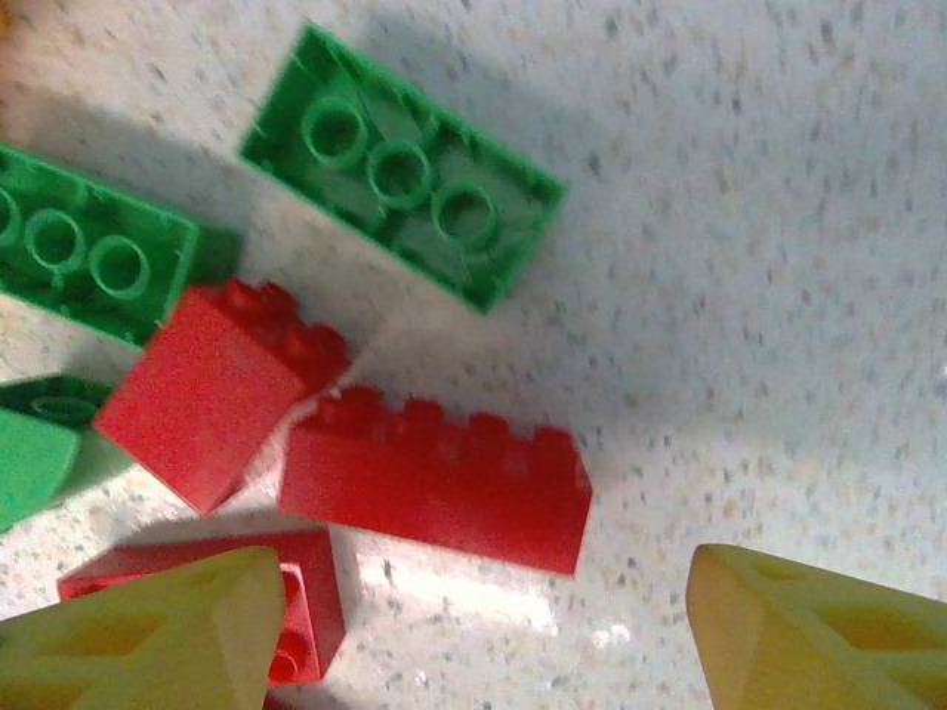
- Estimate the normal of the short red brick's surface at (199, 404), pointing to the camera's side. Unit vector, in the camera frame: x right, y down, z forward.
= [-0.06, 0.12, -0.99]
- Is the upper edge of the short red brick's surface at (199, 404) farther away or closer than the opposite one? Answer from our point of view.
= closer
